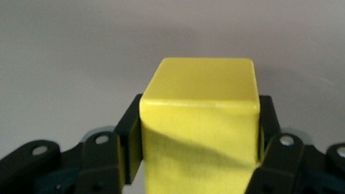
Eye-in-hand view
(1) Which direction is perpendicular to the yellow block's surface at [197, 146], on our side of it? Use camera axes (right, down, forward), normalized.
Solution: [-0.18, 0.40, -0.90]
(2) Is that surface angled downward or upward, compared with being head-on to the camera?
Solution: Downward.
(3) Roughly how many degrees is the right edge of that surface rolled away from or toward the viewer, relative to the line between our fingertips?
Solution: 2 deg toward the viewer.
